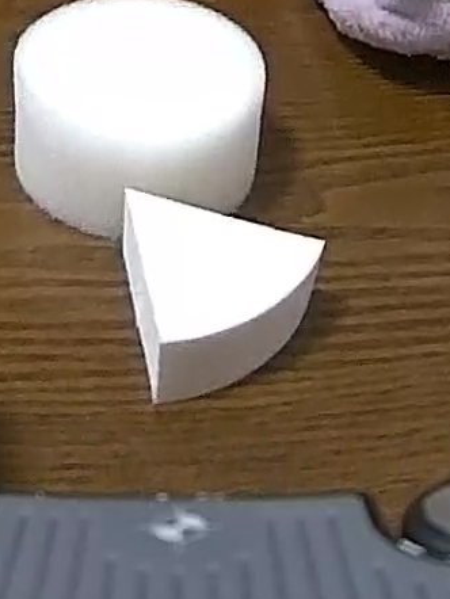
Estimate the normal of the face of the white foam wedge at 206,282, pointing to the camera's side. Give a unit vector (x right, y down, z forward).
(0.11, -0.64, -0.76)
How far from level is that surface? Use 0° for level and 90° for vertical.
2 degrees
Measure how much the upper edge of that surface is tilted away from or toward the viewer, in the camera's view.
Away by 41 degrees
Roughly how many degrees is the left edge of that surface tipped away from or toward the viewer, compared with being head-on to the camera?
Toward by 7 degrees
